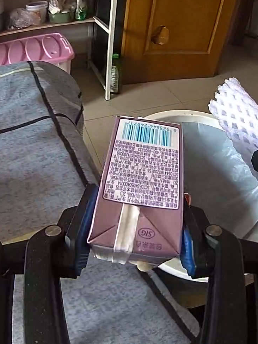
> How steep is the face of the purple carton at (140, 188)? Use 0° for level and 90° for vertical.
8 degrees
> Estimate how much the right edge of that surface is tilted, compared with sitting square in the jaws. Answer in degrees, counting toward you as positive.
-6
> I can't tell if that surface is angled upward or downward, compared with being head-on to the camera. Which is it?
Upward
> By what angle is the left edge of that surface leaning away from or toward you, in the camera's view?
Toward me by 9 degrees
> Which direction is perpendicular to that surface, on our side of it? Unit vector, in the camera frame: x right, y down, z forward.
x=0.09, y=-0.46, z=-0.89
